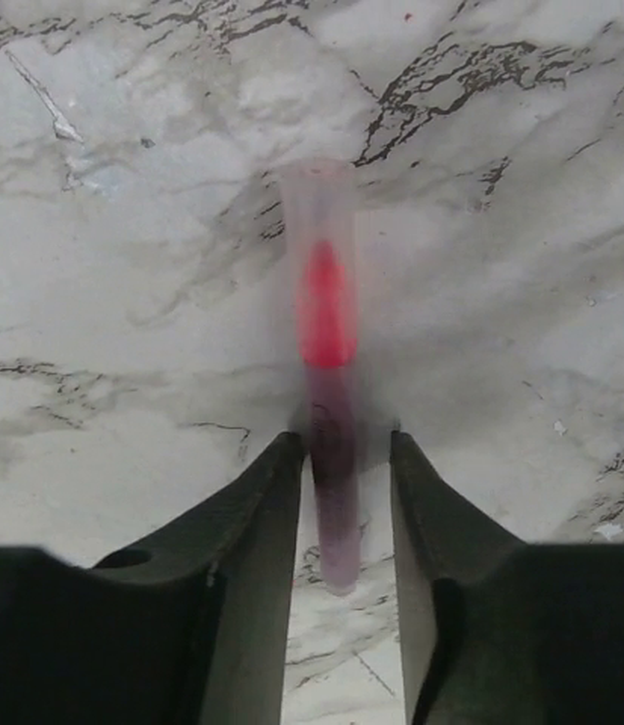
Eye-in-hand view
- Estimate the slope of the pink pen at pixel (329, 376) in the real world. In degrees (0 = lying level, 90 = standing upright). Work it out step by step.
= Ends: upper (318, 160); lower (341, 594)
Axis, lower to upper (right, down, forward): (-0.06, -0.87, -0.49)
Up: (-0.06, 0.51, -0.86)
Result: 1 deg
